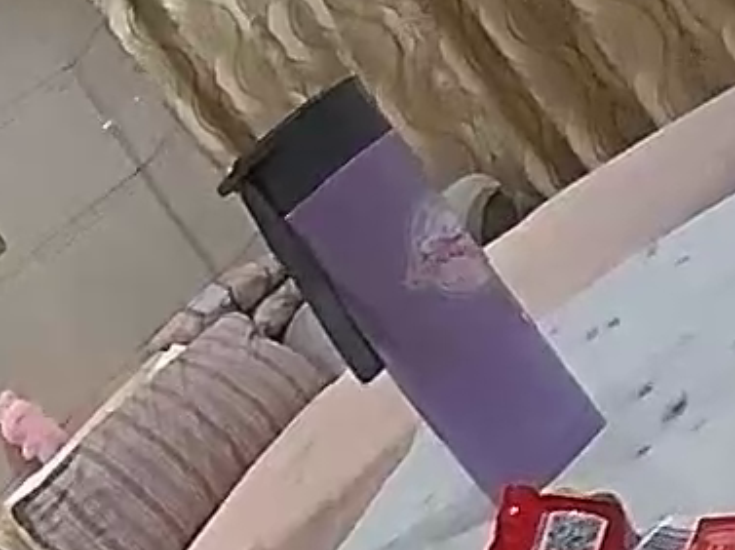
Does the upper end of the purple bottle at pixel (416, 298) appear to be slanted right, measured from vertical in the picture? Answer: no
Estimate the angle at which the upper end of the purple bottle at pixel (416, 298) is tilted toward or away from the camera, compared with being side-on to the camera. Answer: 6 degrees toward
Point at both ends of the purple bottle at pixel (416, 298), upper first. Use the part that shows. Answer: (286, 118) and (553, 476)
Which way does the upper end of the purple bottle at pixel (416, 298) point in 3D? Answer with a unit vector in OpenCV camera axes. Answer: (-0.62, -0.78, -0.06)
